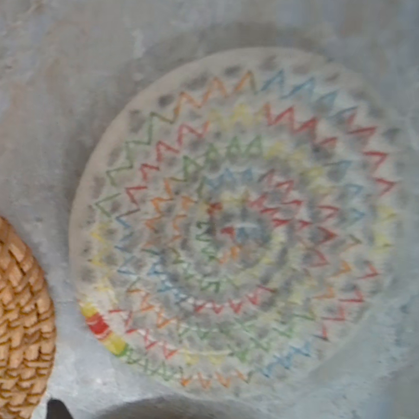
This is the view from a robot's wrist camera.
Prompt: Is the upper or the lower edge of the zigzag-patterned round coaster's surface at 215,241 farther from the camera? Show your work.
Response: Normal (right, down, forward): [0.54, 0.18, -0.82]
Result: lower

